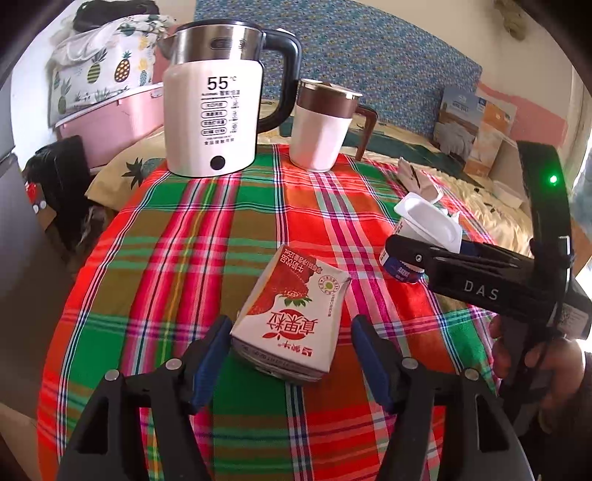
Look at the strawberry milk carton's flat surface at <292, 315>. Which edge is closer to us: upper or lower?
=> The lower edge.
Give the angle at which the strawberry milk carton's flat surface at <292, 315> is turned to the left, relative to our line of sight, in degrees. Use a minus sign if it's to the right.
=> -15
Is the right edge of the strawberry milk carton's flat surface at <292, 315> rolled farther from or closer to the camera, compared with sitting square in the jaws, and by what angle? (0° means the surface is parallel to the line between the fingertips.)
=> Farther from the camera by 12 deg.
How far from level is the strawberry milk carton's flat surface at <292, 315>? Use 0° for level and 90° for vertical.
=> 5 deg.
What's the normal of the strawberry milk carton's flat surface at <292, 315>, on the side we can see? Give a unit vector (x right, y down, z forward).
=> (0.24, -0.73, -0.64)
